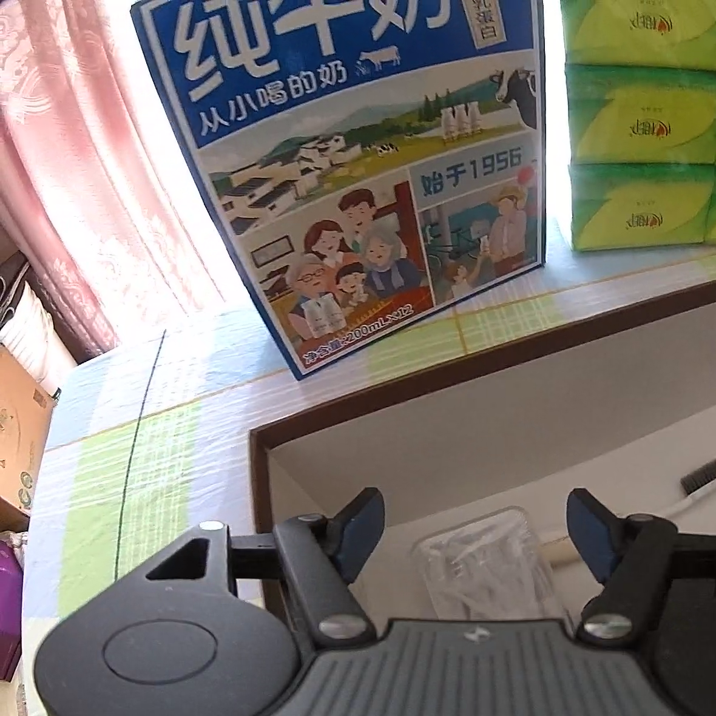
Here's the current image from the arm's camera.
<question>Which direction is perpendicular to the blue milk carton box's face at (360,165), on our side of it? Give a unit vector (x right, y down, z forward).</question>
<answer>x=0.36, y=0.60, z=-0.71</answer>
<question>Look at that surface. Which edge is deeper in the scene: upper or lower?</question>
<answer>Lower.</answer>
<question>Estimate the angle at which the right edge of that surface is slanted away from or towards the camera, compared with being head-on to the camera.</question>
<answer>Away by 21°.</answer>
